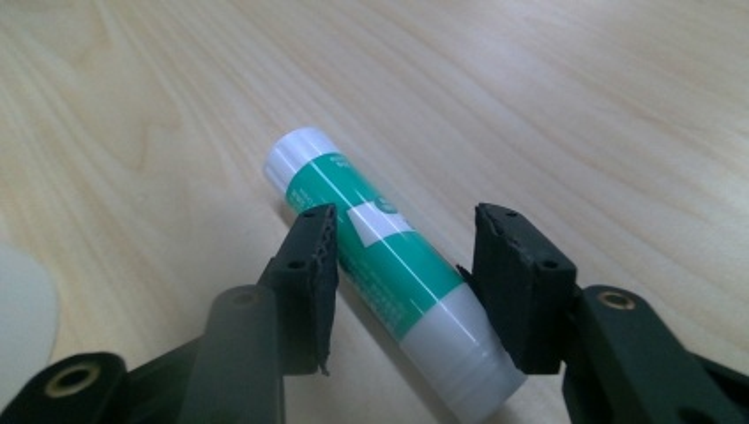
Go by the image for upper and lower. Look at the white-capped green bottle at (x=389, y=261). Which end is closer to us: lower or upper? lower
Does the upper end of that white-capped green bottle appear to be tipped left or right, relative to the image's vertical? left
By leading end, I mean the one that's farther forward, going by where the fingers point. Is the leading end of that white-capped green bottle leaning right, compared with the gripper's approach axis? no
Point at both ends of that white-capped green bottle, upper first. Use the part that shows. (x=291, y=130) and (x=499, y=407)
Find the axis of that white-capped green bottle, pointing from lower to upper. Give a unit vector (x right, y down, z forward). x=-0.57, y=-0.74, z=0.35
